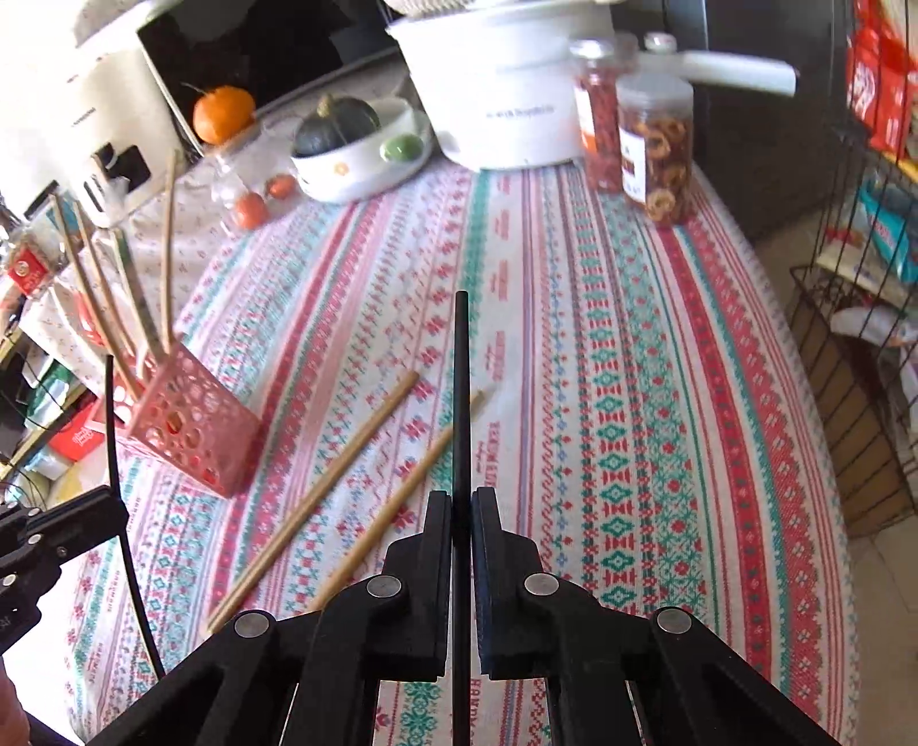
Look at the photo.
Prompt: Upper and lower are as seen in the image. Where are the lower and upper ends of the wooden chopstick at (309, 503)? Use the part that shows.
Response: (208, 634) and (416, 372)

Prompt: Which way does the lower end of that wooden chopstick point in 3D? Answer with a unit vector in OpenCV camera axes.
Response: x=-0.58, y=0.73, z=-0.36

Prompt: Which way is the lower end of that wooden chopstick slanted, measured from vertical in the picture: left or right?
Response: Left.

